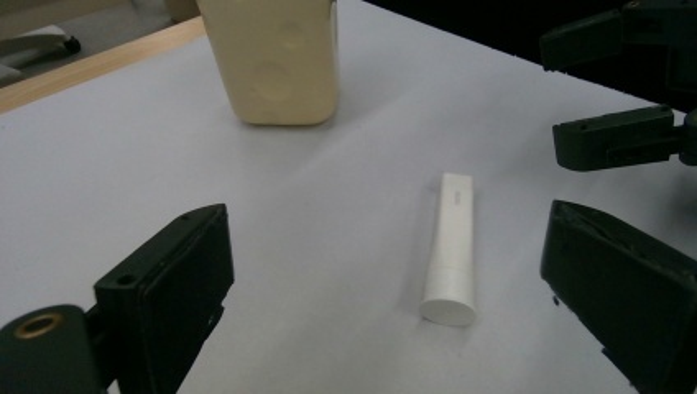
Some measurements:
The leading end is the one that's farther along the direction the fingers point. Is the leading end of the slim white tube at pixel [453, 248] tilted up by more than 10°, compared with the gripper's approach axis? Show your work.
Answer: Ends: upper [461, 174]; lower [445, 324]
Axis, lower to upper (right, down, forward): x=0.27, y=-0.71, z=0.65
Fingers: x=0.00, y=-0.30, z=0.95
Result: yes
